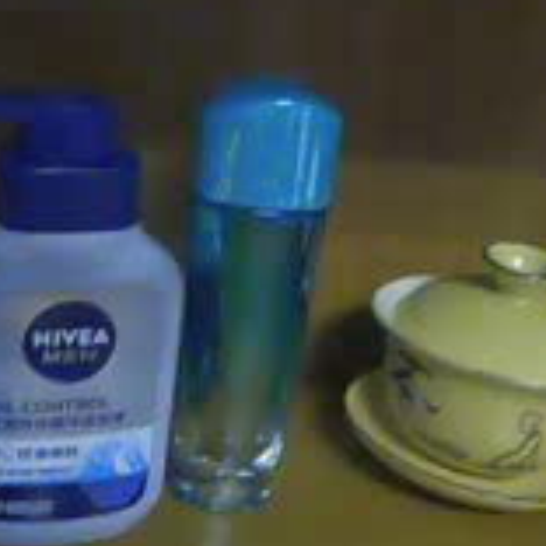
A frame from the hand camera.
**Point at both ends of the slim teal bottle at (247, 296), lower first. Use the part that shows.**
(215, 509) and (273, 84)

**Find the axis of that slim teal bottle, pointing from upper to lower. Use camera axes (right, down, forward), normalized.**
x=-0.13, y=0.90, z=0.41

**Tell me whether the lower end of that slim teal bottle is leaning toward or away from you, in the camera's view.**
Away

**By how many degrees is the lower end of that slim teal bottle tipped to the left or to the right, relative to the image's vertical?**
8° left

